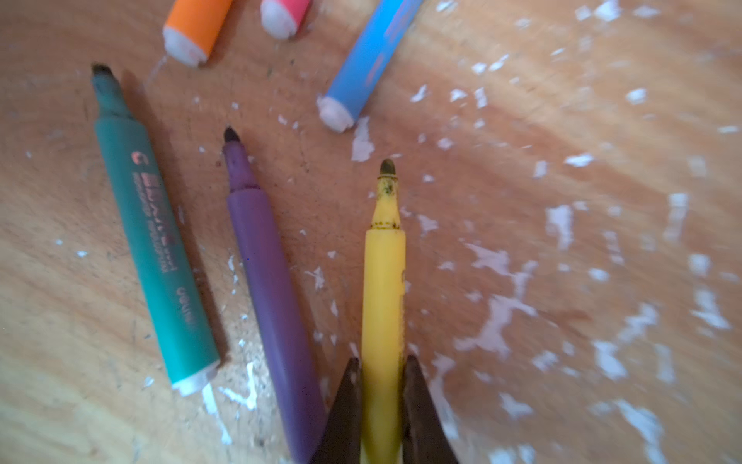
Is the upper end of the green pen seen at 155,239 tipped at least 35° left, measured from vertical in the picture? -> Nope
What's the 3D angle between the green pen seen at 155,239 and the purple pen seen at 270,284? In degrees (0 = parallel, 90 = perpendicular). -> 4°
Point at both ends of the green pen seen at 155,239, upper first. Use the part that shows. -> 100,64 and 202,388
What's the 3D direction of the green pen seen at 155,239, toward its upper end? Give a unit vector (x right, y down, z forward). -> [-0.36, -0.93, 0.04]
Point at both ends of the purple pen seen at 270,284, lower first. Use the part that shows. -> 315,457 and 229,127
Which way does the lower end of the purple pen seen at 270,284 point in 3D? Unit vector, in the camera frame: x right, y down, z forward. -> [0.30, 0.95, -0.04]
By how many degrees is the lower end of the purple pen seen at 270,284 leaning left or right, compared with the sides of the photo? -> Right by 15°
